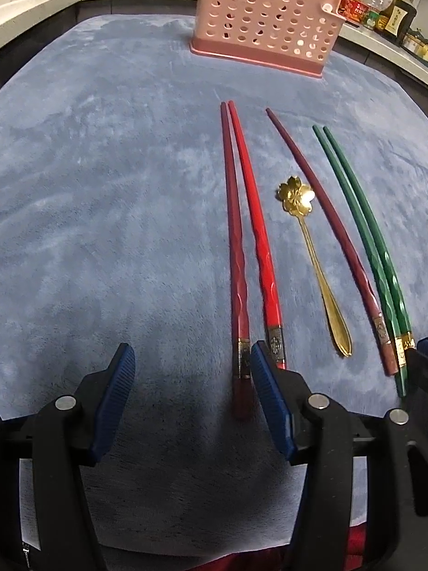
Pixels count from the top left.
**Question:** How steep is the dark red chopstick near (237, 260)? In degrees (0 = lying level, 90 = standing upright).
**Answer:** 0 degrees

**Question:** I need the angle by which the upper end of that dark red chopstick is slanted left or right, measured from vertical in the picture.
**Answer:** left by 3 degrees

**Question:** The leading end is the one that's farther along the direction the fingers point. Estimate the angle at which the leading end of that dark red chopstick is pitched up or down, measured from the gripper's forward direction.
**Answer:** up by 50 degrees

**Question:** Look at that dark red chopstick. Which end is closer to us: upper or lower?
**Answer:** lower

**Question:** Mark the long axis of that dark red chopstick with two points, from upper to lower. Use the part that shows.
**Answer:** (222, 102) and (241, 419)

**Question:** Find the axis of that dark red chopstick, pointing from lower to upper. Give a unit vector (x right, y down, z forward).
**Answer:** x=-0.01, y=-0.93, z=0.37

